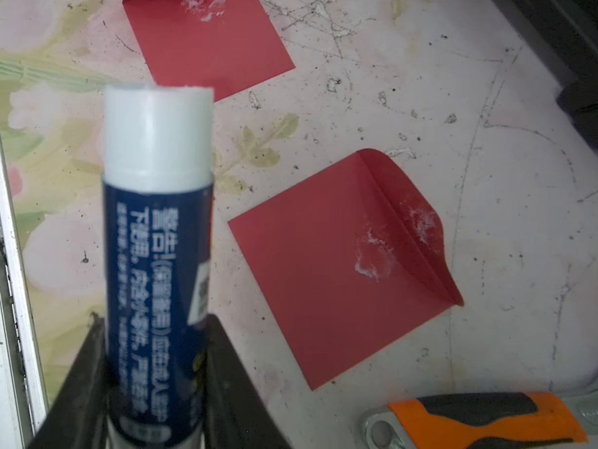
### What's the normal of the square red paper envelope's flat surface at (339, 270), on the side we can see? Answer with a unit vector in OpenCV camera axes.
[0.34, -0.07, -0.94]

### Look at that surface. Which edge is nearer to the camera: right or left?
Left

